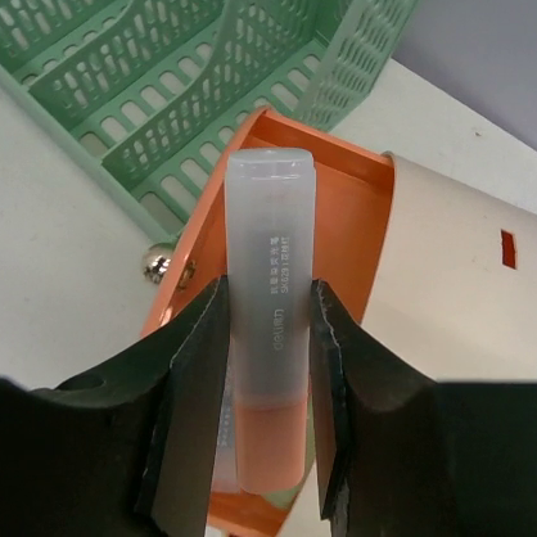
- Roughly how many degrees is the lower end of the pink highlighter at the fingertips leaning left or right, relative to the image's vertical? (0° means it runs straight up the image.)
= 1° left.
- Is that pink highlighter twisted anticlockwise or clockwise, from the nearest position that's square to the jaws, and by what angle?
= 1° clockwise.
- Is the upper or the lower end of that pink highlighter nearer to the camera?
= Upper.
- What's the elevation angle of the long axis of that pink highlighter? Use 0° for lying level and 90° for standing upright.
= 34°.
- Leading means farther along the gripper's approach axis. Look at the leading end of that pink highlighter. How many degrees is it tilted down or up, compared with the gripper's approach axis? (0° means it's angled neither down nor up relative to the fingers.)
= 58° up.
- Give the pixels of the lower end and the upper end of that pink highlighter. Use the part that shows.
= (268, 492) and (272, 148)
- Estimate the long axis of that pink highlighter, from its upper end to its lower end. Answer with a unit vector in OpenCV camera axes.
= (-0.01, 0.92, 0.39)
